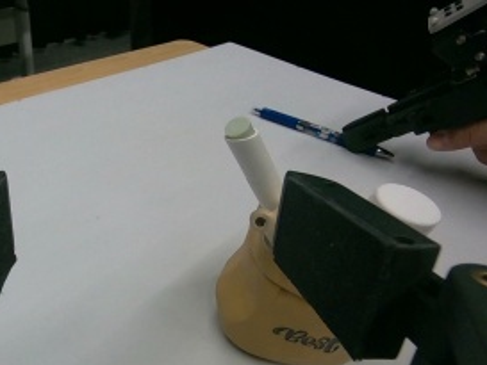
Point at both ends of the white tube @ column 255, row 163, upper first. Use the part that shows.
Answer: column 233, row 118 and column 276, row 208
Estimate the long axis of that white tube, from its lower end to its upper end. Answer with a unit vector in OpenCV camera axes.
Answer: (-0.34, -0.66, -0.68)
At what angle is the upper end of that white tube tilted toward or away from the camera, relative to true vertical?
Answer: Toward the camera by 19 deg
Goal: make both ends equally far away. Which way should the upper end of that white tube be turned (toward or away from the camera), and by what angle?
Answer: Turn it away from the camera by 42 deg
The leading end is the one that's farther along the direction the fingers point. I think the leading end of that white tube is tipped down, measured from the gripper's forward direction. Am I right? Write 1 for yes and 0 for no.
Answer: 1
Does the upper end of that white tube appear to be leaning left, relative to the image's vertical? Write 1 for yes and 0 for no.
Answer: 1
